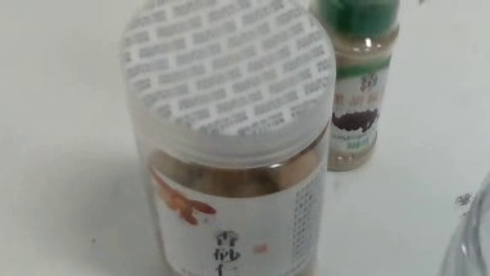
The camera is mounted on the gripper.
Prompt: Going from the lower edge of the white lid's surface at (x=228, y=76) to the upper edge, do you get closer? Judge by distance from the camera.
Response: No.

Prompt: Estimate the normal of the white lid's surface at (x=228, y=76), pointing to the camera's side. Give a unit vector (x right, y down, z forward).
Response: (0.00, -0.64, -0.77)

